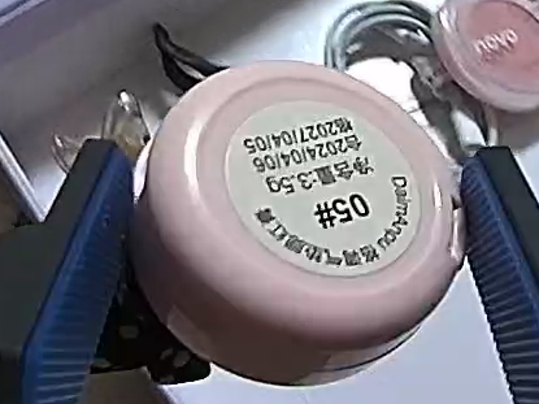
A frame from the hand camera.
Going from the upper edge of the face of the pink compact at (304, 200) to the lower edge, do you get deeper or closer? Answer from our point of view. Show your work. Normal (right, down, forward): [0.26, -0.49, -0.83]
Result: closer
